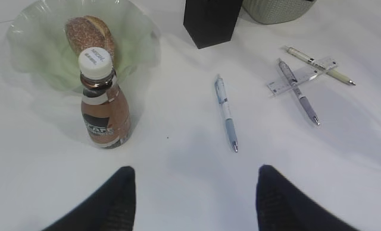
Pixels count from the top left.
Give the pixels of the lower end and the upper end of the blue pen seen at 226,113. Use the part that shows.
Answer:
236,152 and 217,75
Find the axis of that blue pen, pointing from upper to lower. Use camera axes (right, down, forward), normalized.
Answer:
(0.15, 0.85, -0.50)
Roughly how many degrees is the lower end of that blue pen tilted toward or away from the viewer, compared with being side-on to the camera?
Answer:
Toward the viewer by 30 degrees.
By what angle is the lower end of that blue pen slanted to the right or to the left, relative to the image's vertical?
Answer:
To the right by 14 degrees.
